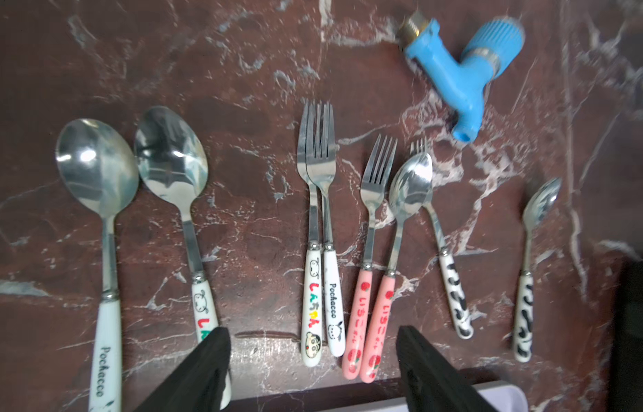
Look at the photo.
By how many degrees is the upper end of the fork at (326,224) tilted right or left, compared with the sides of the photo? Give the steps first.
Ends: upper (317,102); lower (337,356)
Result: Left by 5 degrees
